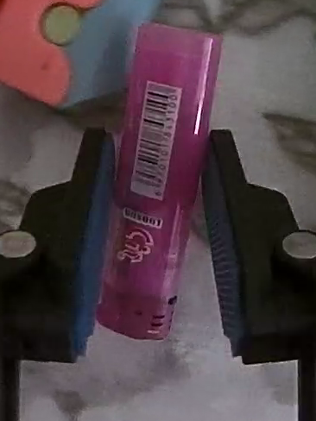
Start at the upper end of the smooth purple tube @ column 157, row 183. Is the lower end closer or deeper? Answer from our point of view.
deeper
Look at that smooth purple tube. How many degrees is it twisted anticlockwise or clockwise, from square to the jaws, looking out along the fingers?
clockwise by 8°
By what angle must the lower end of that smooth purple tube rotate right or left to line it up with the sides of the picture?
turn it right by 8°
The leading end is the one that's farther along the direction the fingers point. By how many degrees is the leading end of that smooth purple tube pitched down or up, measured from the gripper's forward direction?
up by 70°
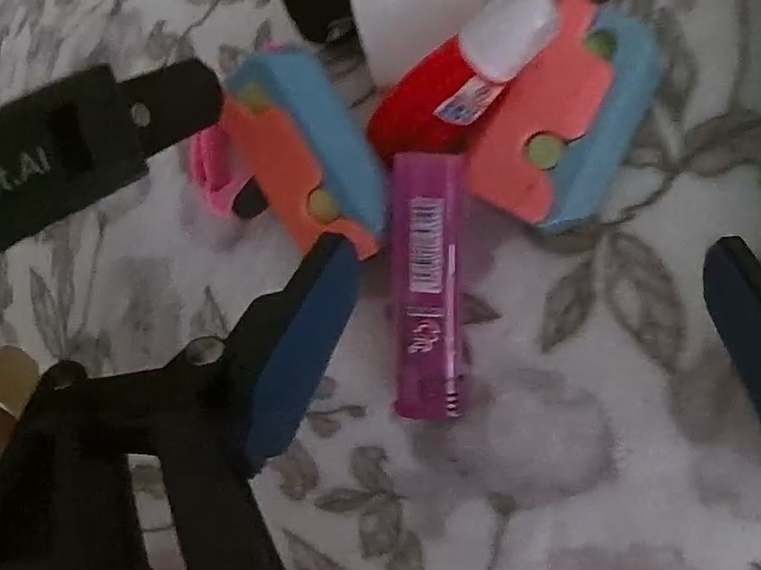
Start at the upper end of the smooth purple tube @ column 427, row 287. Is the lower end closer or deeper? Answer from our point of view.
deeper
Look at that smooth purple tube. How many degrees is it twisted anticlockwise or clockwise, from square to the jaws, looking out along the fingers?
anticlockwise by 1°
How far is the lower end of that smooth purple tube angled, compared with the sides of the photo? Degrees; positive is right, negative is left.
2
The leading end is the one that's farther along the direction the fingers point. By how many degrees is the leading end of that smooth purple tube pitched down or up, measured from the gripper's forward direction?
up by 70°
